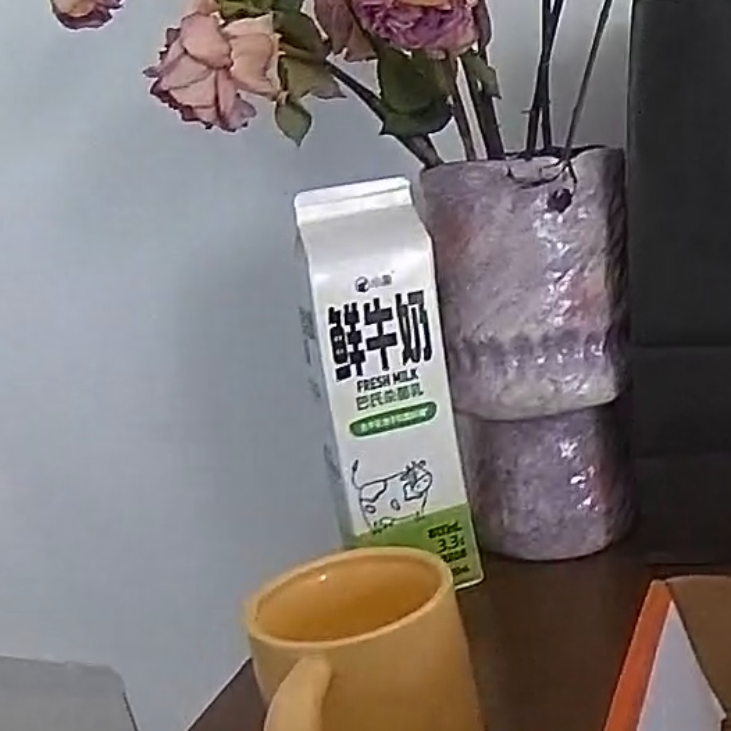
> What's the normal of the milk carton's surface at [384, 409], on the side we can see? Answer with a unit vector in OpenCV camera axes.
[0.20, 0.13, -0.97]
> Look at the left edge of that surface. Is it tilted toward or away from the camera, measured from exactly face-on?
toward the camera
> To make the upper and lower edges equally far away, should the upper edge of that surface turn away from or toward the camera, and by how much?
turn it away from the camera by 10 degrees
